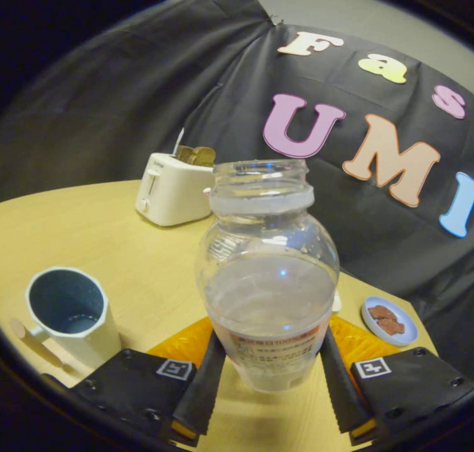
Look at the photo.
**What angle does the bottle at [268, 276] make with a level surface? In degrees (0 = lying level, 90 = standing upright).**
58°

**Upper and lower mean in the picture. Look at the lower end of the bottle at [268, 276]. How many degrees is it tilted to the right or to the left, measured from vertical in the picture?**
right by 5°

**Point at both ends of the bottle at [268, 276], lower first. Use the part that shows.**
[280, 391] and [260, 160]

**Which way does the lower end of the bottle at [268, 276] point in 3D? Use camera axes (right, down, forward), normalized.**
(0.07, 1.00, 0.03)

